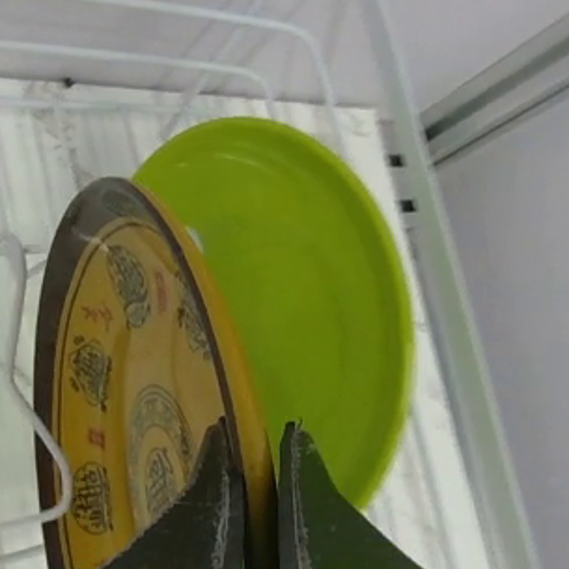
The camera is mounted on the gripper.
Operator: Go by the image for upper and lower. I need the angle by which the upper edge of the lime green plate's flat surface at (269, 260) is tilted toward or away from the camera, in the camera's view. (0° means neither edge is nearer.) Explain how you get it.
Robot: Normal (right, down, forward): x=-0.52, y=-0.01, z=-0.85
Result: away by 2 degrees
